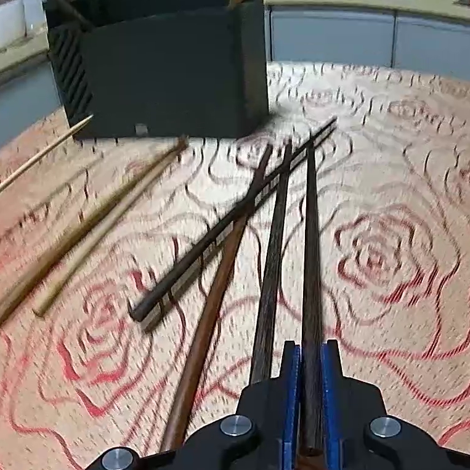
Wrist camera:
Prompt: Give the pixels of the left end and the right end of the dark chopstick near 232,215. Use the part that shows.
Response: 133,319 and 337,118

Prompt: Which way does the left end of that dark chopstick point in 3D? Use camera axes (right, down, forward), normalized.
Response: [-0.52, 0.55, -0.65]

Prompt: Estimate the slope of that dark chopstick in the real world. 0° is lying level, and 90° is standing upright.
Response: 2°.

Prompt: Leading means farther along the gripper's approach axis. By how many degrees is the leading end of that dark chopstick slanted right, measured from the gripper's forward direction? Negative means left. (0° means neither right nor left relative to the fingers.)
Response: 25

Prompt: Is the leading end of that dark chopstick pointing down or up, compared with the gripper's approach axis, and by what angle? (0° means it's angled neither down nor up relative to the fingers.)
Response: Up by 26°.

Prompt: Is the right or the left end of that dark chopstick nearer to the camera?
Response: Left.

